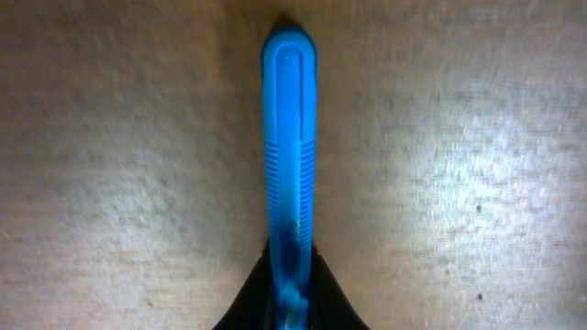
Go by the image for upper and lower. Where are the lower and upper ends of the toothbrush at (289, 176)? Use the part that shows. (291, 329) and (288, 28)
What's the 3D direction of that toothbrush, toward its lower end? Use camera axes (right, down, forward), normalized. [0.00, 0.92, 0.40]
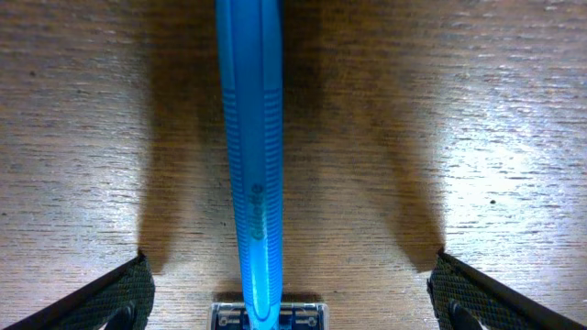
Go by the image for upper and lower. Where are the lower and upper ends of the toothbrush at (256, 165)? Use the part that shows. (268, 329) and (245, 0)
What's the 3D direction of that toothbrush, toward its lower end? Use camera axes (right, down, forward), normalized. [0.00, 0.86, 0.50]
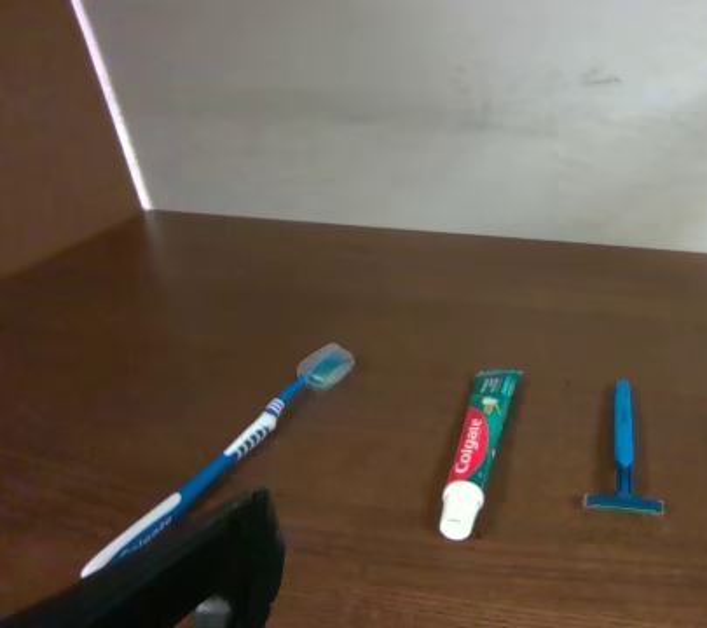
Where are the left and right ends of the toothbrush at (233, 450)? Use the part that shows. (90, 583) and (344, 347)
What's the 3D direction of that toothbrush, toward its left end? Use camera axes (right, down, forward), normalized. [-0.53, 0.48, -0.70]
